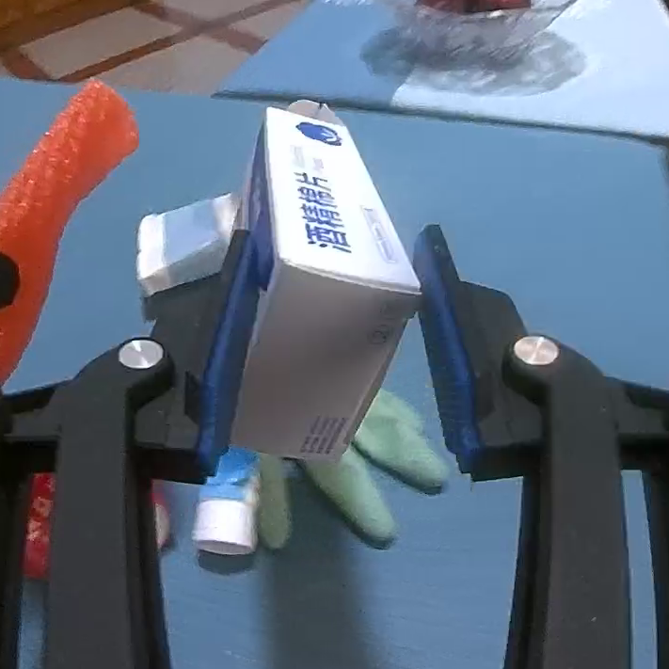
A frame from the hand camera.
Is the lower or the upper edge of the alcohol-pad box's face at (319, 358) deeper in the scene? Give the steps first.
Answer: Normal (right, down, forward): [0.09, 0.60, -0.80]
Result: lower
